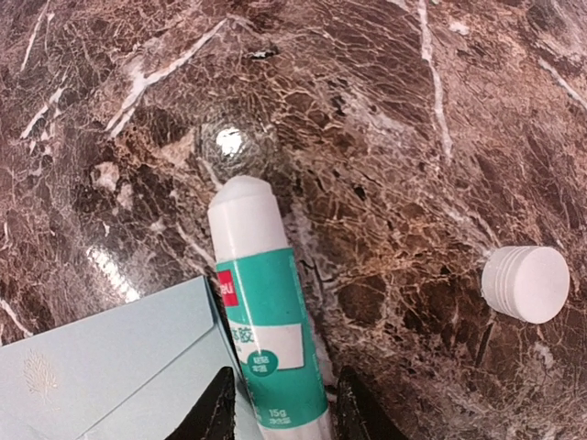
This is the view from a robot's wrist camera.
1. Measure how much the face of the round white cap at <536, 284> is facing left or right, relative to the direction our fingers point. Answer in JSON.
{"direction": "left", "degrees": 13}
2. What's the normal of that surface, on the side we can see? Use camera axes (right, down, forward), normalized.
[-0.19, -0.07, -0.98]
